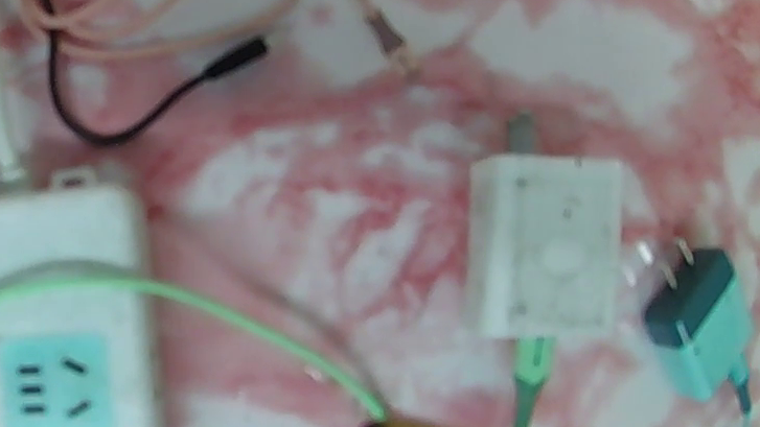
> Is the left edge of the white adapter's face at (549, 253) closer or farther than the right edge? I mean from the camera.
Closer
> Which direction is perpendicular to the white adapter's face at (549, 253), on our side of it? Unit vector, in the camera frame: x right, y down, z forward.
[0.19, -0.02, -0.98]
